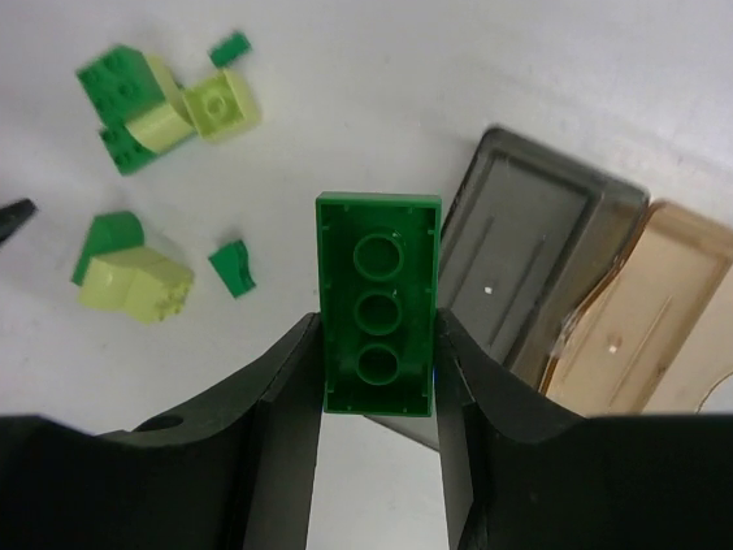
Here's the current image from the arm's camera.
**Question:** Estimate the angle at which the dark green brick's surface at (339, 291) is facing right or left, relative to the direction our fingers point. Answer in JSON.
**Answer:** {"direction": "right", "degrees": 1}

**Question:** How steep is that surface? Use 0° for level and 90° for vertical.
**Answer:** 10°

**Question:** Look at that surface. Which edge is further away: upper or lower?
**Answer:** The lower edge

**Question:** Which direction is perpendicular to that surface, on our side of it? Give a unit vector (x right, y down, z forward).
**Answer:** x=-0.05, y=0.29, z=-0.95

